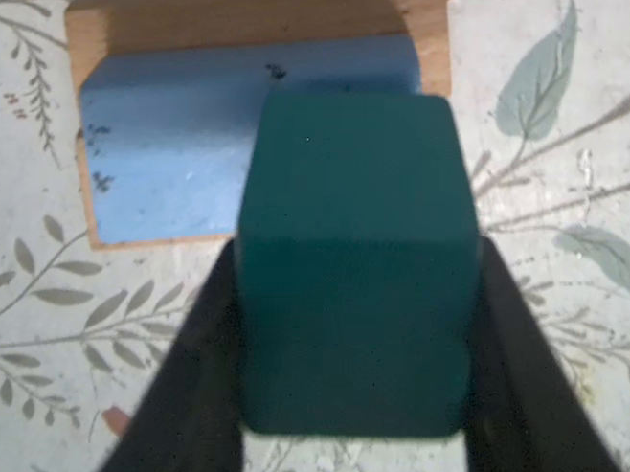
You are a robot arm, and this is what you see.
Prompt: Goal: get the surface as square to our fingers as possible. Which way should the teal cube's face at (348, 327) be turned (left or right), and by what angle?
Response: 0°

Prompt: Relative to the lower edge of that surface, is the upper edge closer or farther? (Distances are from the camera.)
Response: closer

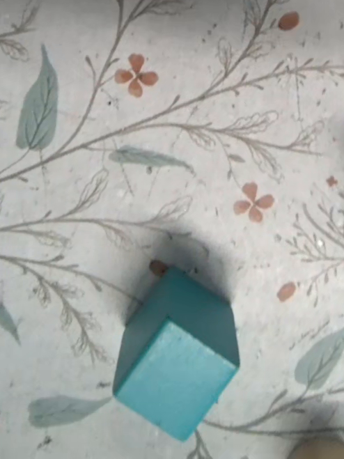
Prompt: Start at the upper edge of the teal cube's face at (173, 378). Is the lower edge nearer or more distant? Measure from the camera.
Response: more distant

